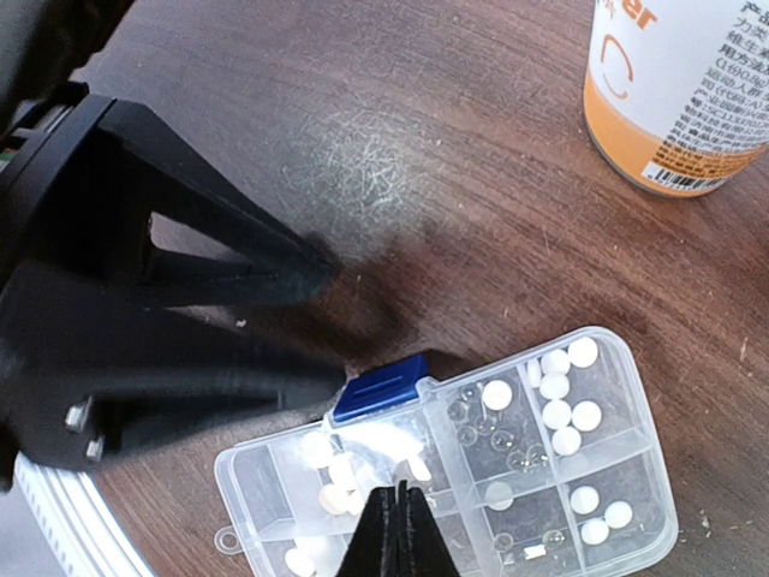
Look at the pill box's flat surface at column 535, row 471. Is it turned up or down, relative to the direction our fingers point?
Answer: up
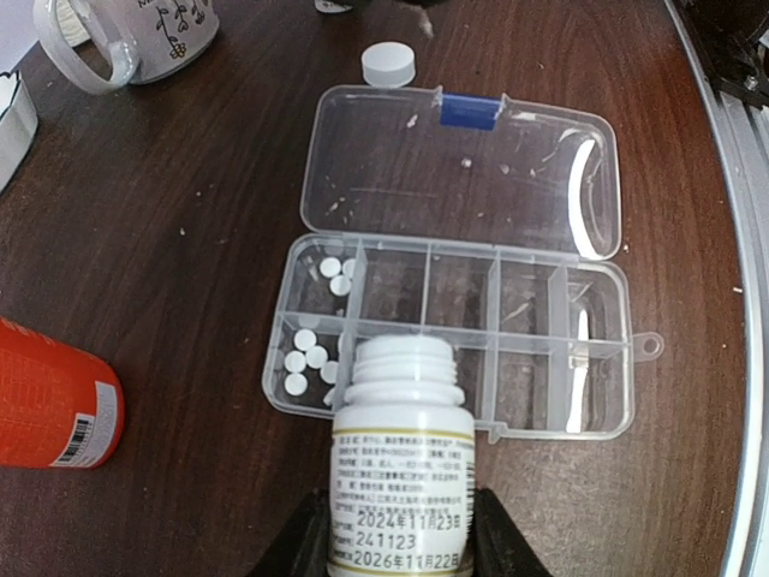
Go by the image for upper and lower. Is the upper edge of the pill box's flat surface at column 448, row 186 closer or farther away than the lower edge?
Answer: farther away
